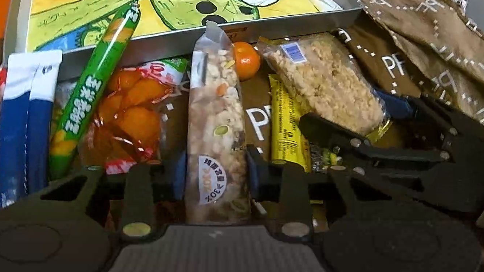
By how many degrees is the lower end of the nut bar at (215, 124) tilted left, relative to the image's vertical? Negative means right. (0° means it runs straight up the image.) -1
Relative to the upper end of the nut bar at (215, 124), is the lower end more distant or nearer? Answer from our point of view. nearer
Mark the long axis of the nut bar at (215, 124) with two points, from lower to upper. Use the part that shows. (217, 225) and (214, 22)
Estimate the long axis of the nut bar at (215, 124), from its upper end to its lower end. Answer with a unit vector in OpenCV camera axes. (0.06, 0.87, -0.49)
